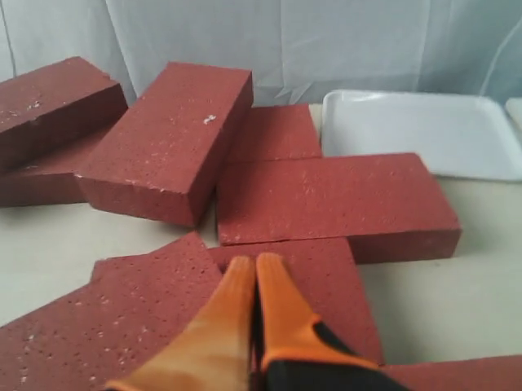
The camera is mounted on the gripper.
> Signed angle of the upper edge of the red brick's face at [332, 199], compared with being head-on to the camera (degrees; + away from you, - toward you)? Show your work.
Normal (right, down, forward): [-0.04, -0.70, -0.71]
Result: 44
